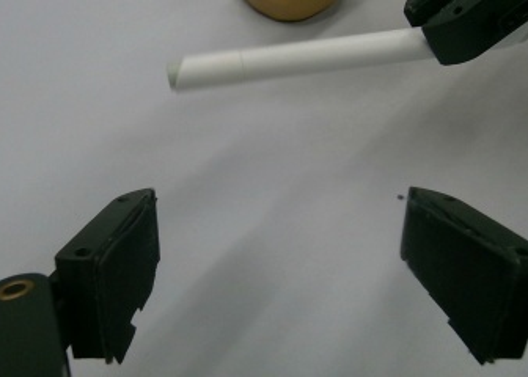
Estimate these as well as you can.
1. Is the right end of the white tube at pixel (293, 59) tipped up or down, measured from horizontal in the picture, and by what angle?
7° up
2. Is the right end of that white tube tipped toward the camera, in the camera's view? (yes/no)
No
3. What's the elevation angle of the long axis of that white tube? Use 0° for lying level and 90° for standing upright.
1°
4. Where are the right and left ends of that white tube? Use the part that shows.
(435, 41) and (168, 75)
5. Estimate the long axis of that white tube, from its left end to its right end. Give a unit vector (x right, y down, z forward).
(0.98, -0.16, 0.14)
